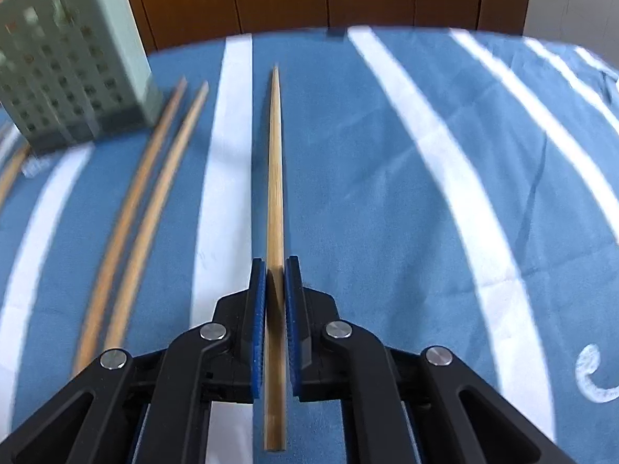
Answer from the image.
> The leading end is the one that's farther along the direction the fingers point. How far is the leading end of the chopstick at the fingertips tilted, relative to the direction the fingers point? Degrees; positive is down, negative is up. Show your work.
Ends: upper 275,66; lower 276,451
Axis, lower to upper (right, down, forward): x=-0.07, y=-0.80, z=0.59
Fingers: x=-0.10, y=-0.39, z=0.92
Result: -31
